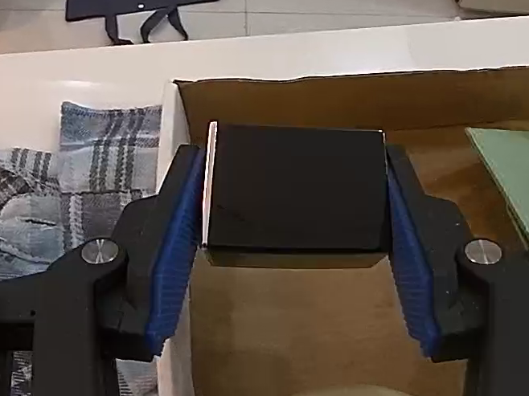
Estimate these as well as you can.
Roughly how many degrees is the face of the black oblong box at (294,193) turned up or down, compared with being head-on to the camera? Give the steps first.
Normal (right, down, forward): x=-0.04, y=-0.35, z=-0.94
Result: Up by 21°.
